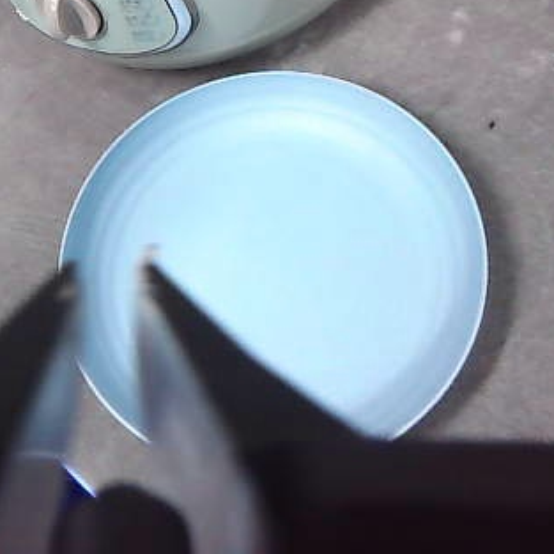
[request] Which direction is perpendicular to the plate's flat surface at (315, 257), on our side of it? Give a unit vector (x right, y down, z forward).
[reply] [-0.17, -0.30, -0.94]
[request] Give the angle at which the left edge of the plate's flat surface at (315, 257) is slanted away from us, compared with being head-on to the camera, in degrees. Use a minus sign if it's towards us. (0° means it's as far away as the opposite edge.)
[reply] 8
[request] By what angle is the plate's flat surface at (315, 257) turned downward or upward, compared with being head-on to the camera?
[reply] 19 degrees upward
